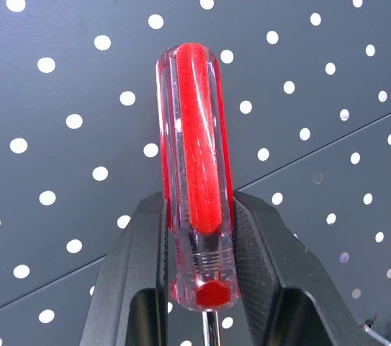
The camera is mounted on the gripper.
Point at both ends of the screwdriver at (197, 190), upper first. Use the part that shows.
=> (181, 44) and (214, 345)
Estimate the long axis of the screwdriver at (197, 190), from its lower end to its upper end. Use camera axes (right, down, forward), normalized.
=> (-0.11, -0.99, 0.10)
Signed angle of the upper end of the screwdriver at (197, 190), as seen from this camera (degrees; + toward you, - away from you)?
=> -3
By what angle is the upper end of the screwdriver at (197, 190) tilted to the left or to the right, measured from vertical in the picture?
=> 6 degrees left
